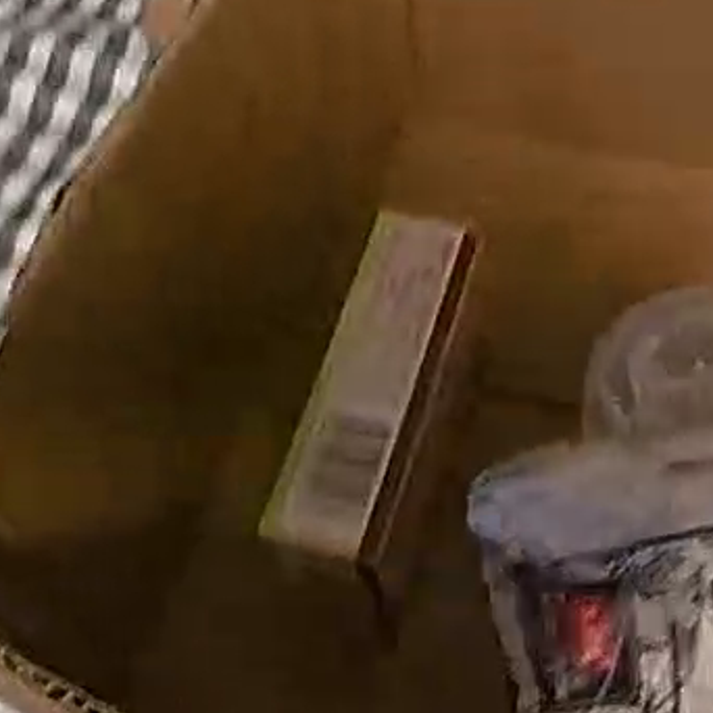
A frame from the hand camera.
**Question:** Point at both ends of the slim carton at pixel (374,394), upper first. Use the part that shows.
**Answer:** (429,216) and (317,569)

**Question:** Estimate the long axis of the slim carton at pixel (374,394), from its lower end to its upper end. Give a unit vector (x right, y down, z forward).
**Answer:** (0.28, -0.86, 0.43)

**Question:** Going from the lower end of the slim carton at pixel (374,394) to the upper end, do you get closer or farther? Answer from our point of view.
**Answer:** farther

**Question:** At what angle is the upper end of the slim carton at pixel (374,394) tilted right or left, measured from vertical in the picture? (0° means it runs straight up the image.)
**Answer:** 18 degrees right

